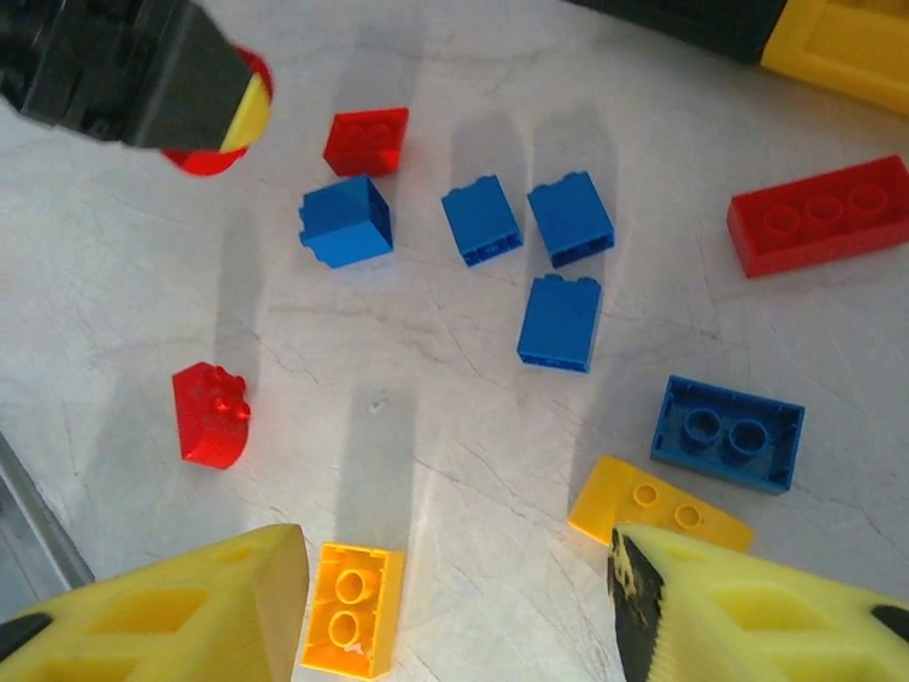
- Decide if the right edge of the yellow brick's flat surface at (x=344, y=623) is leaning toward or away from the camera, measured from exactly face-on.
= Toward
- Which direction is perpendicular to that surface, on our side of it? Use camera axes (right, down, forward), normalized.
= [-0.23, -0.43, -0.87]
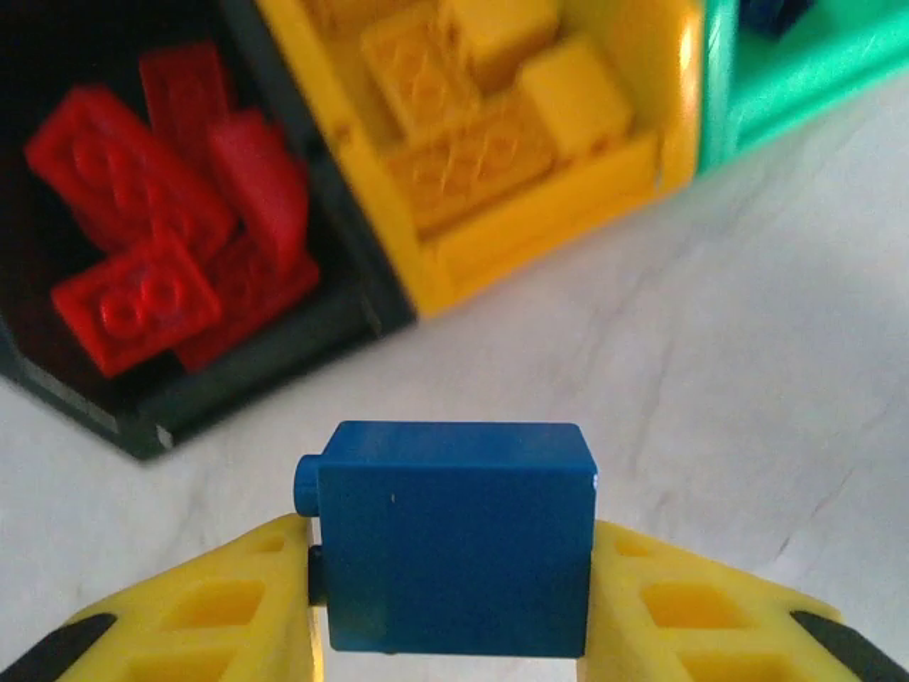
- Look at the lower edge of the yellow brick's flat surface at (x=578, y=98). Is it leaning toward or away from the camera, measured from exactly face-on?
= Toward
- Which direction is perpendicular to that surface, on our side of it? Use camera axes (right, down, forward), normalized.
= [0.02, -0.07, -1.00]
